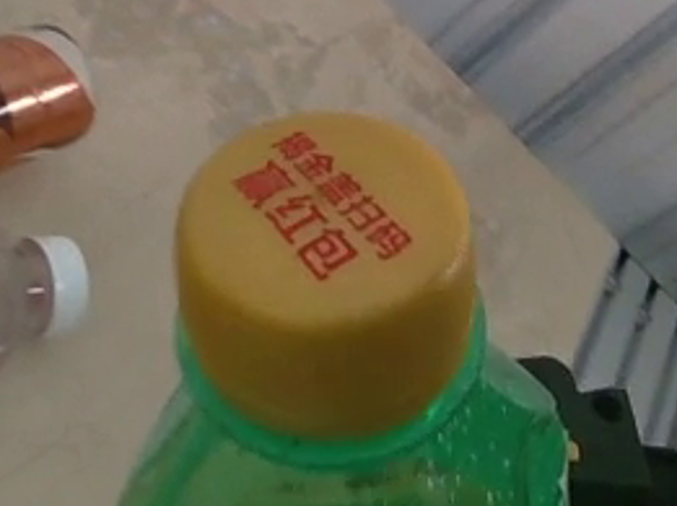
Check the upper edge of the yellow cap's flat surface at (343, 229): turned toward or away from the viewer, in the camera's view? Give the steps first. Normal (right, down, forward): (-0.11, -0.60, -0.79)
Result: away from the viewer
